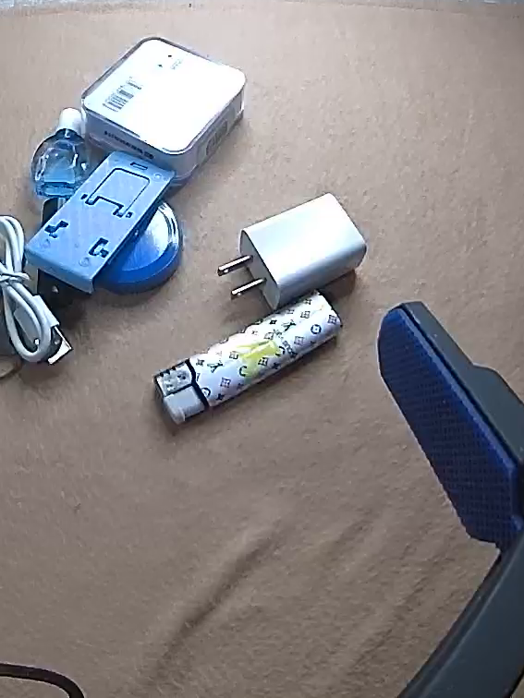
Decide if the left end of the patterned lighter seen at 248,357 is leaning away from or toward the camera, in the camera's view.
toward

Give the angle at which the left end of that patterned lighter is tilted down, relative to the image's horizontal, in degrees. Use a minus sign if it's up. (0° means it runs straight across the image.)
29

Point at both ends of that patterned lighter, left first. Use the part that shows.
161,403 and 332,307

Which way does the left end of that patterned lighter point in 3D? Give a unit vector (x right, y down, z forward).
(-0.84, 0.48, -0.25)

